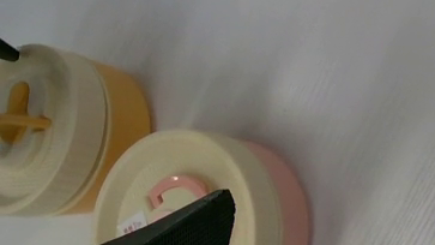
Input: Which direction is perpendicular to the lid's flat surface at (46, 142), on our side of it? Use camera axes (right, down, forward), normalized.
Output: (-0.59, -0.19, -0.78)
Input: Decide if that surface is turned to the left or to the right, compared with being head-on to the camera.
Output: To the left.
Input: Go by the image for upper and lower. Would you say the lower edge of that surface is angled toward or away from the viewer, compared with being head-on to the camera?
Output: Toward the viewer.
